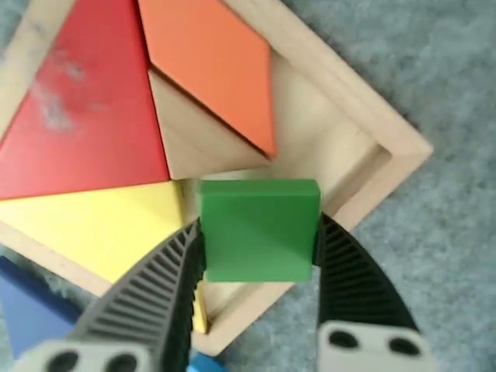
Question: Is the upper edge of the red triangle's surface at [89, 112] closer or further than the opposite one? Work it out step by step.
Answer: Normal (right, down, forward): x=0.00, y=0.39, z=-0.92
Result: Closer.

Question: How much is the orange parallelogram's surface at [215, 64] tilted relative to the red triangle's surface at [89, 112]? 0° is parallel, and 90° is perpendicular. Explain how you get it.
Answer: Normal (right, down, forward): x=0.01, y=0.40, z=-0.92
Other normal: x=0.00, y=0.39, z=-0.92
Result: 1°.

